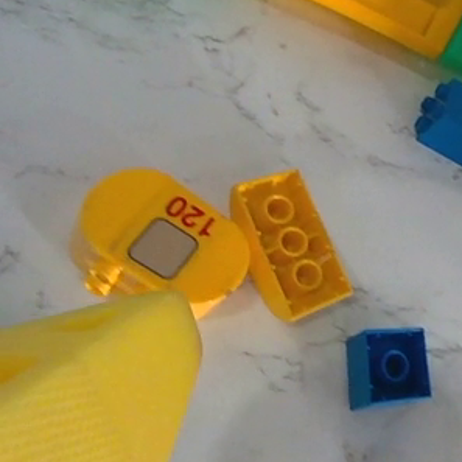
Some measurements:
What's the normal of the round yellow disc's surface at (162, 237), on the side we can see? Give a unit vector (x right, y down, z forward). x=0.26, y=-0.33, z=-0.91
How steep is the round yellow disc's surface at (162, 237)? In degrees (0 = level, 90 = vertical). 1°
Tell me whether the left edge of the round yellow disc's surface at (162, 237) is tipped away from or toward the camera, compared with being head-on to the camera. toward
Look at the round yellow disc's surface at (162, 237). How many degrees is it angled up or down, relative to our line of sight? 19° up
